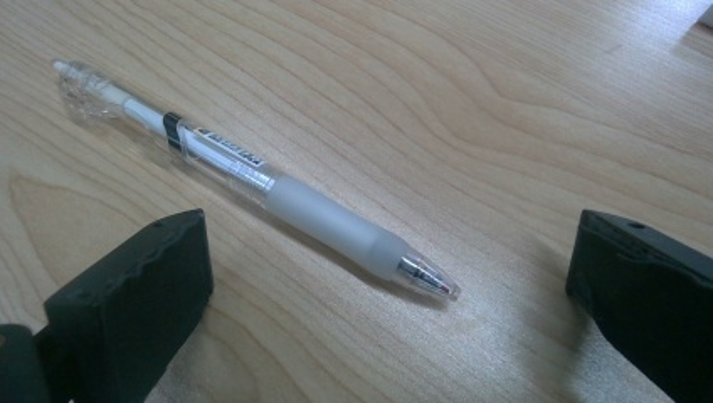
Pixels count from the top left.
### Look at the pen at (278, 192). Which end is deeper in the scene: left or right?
left

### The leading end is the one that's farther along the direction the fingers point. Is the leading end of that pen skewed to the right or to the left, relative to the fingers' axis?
left

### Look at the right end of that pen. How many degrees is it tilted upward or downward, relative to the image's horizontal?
down by 30°

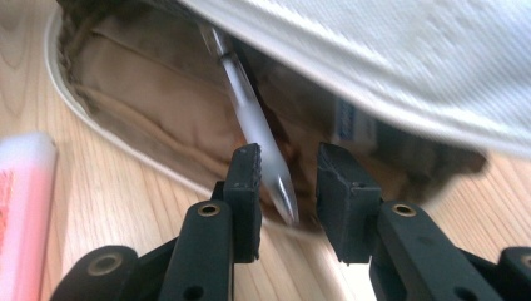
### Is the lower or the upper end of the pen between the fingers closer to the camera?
lower

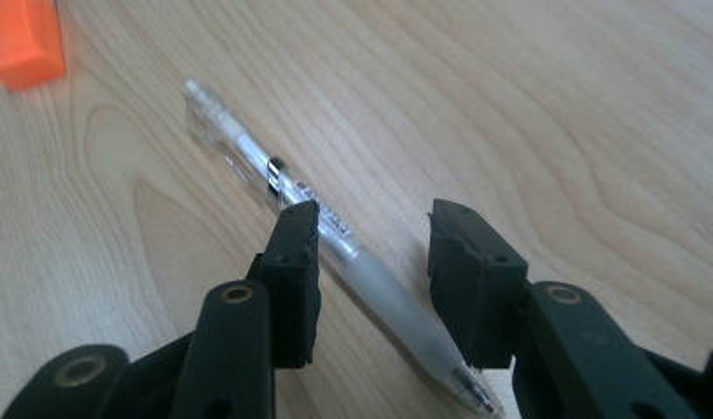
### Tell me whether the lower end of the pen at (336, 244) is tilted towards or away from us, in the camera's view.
towards

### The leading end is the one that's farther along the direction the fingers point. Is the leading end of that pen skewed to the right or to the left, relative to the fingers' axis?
left

